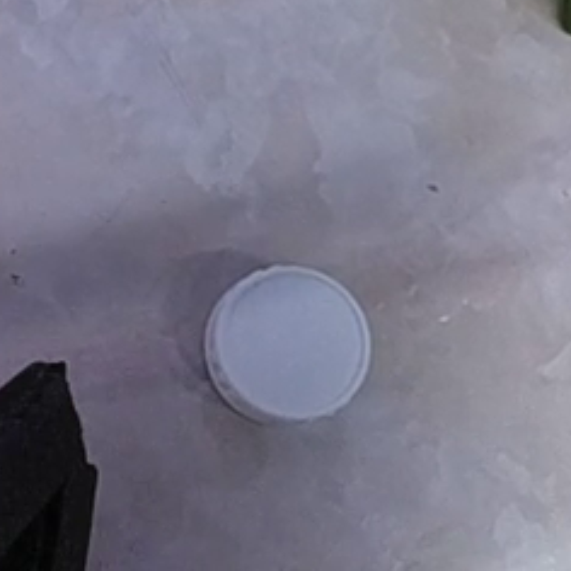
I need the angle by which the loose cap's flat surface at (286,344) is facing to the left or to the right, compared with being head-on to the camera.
14 degrees to the right
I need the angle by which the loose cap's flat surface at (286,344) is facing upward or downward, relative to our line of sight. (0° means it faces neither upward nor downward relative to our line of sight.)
8 degrees upward
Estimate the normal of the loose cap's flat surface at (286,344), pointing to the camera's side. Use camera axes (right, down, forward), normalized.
(0.24, -0.19, -0.95)
